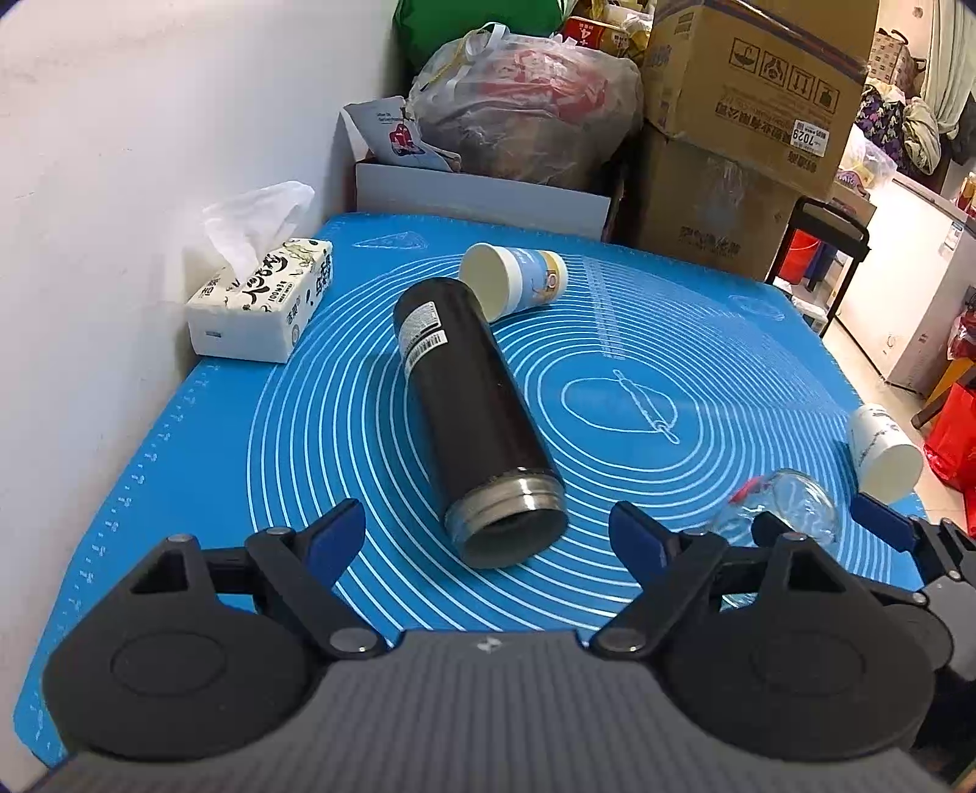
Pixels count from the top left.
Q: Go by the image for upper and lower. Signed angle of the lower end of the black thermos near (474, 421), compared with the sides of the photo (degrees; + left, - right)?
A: -19
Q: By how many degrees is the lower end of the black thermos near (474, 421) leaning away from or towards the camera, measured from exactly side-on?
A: towards by 44 degrees
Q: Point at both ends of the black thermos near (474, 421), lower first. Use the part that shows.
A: (523, 563) and (427, 278)
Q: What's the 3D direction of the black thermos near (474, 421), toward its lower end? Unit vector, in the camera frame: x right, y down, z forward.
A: (0.27, 0.71, -0.65)
